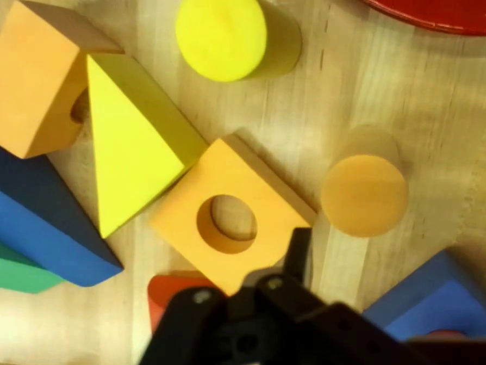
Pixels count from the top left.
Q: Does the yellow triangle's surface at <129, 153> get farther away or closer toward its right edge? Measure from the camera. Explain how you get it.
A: Normal (right, down, forward): x=-0.35, y=0.27, z=-0.90
Result: closer
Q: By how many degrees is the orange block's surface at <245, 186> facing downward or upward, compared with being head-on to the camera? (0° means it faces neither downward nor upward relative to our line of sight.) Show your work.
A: Normal (right, down, forward): x=-0.34, y=0.25, z=-0.91
Result: 16° down
